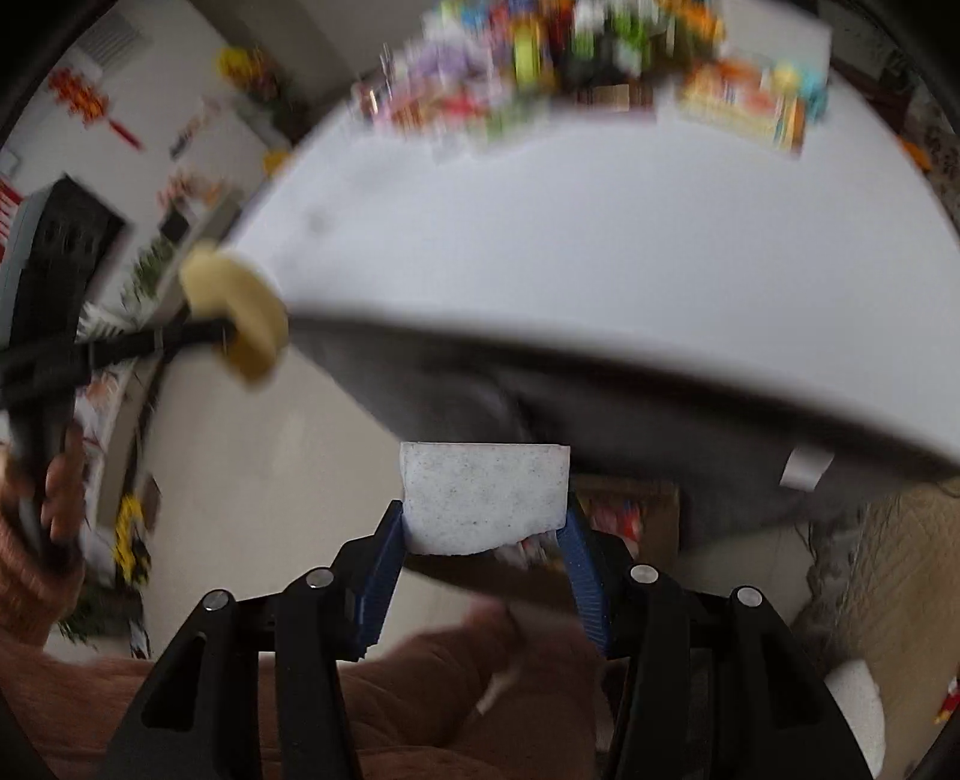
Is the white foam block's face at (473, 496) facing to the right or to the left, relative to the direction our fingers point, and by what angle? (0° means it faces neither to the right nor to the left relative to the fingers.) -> 2 degrees left.
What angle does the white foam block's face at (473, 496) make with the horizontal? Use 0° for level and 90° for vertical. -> 27 degrees.
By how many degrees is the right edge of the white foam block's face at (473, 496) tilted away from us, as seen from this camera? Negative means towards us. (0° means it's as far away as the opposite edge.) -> -3
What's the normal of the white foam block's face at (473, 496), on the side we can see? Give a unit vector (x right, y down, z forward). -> (-0.04, 0.00, -1.00)
